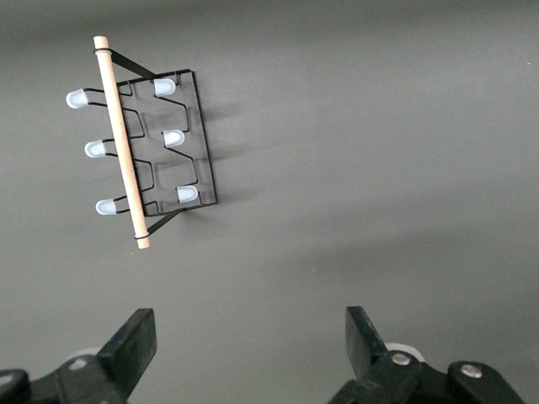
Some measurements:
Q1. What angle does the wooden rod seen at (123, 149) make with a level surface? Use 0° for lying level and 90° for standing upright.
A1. 4°

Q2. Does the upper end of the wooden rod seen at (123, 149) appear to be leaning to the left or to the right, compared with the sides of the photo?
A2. left

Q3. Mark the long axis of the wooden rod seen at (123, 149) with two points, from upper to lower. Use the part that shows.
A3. (99, 36) and (145, 248)

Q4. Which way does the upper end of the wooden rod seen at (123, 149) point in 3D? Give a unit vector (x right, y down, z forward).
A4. x=-0.17, y=-0.98, z=-0.09

